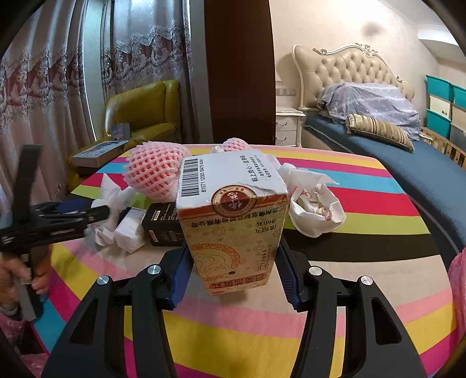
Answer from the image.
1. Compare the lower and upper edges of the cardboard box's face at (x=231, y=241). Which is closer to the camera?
The upper edge
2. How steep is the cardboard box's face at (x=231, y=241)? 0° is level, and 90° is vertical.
87 degrees
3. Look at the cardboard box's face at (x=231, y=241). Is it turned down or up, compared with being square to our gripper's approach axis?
Down
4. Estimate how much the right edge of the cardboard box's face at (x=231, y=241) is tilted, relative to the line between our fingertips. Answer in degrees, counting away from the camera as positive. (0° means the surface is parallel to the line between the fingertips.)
11
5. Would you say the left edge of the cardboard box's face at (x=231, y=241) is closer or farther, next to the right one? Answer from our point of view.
Closer
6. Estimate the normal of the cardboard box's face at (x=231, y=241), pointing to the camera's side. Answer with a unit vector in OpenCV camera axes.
(0.18, 0.56, -0.81)
